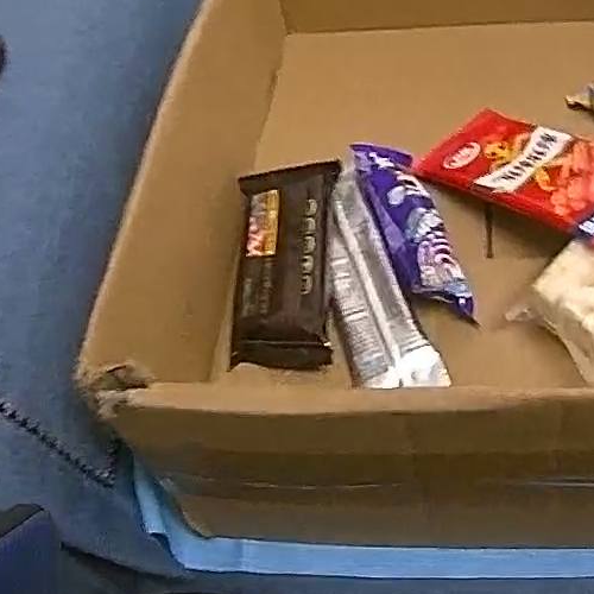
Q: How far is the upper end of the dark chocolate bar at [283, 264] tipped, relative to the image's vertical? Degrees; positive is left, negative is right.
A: -1
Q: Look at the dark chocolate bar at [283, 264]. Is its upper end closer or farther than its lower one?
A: Farther
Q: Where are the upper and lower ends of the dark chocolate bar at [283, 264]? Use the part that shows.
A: [286, 157] and [281, 370]
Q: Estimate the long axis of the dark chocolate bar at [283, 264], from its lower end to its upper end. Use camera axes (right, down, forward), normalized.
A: x=0.01, y=-0.82, z=0.57
